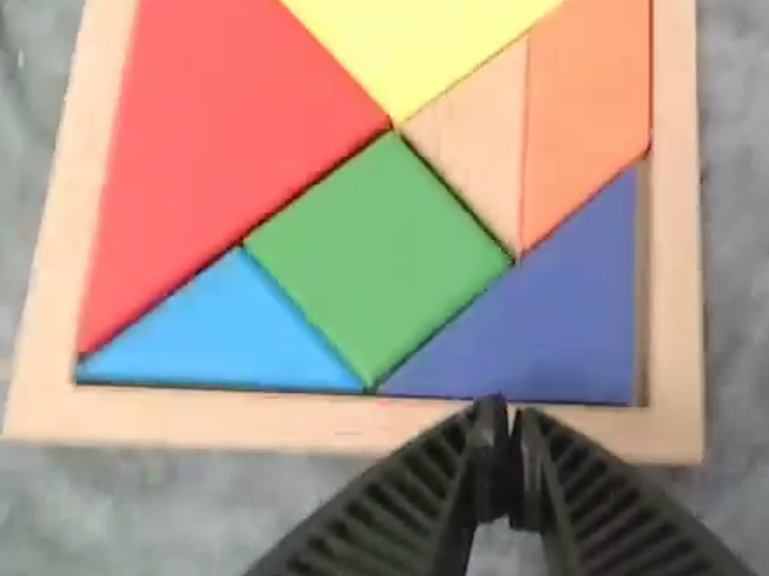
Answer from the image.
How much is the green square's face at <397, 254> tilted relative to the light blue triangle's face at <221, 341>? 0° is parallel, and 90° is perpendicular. 1 degree
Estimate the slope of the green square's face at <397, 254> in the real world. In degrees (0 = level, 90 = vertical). 0 degrees
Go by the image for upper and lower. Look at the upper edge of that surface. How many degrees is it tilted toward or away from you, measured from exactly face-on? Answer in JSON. {"direction": "away", "degrees": 15}
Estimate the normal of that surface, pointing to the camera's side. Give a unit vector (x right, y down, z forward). (-0.03, -0.22, -0.97)
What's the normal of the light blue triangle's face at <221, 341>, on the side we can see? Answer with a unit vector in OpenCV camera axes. (-0.04, -0.21, -0.98)
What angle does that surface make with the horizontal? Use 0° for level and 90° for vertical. 2 degrees
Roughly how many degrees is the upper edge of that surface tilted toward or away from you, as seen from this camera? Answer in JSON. {"direction": "away", "degrees": 9}
